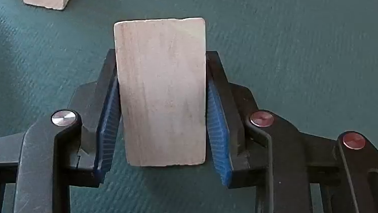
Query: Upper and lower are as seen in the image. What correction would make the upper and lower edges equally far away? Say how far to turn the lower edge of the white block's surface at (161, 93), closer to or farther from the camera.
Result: turn it closer to the camera by 24 degrees
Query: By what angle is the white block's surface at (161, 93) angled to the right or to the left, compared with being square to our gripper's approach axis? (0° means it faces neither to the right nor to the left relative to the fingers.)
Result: left by 4 degrees
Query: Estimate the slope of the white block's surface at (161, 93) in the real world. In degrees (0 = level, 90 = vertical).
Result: 44 degrees
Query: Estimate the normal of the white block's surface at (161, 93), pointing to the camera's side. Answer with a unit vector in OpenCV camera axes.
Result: [0.03, 0.45, -0.89]
